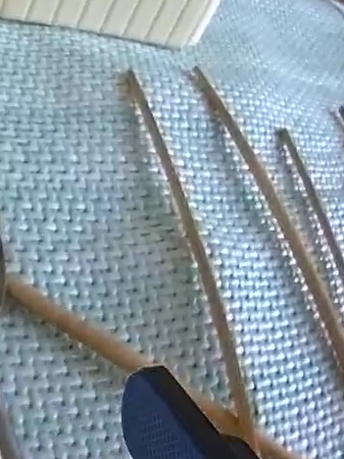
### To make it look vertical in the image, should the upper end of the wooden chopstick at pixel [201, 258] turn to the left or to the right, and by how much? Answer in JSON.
{"turn": "right", "degrees": 18}

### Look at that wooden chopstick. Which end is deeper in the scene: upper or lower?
the upper end

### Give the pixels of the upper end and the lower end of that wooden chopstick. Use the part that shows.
[127, 71] and [252, 451]

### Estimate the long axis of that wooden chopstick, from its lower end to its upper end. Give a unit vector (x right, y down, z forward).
x=-0.28, y=-0.80, z=0.52

